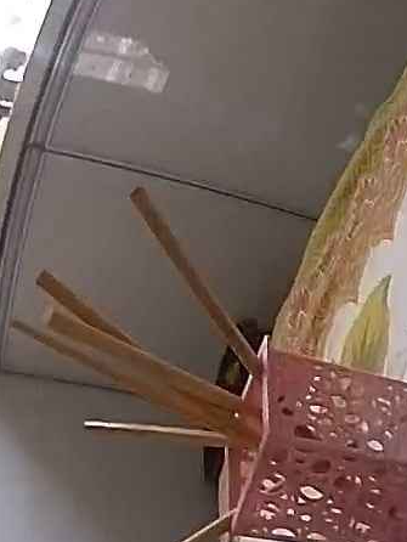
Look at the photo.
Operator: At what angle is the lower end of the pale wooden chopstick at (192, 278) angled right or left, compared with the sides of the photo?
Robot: Right by 34°
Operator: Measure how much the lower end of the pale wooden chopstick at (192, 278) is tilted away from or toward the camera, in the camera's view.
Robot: Toward by 2°
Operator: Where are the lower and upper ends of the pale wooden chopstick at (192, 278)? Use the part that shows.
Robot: (254, 366) and (134, 189)
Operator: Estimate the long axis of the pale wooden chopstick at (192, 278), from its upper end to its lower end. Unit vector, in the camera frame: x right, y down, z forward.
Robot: x=0.59, y=0.81, z=-0.04
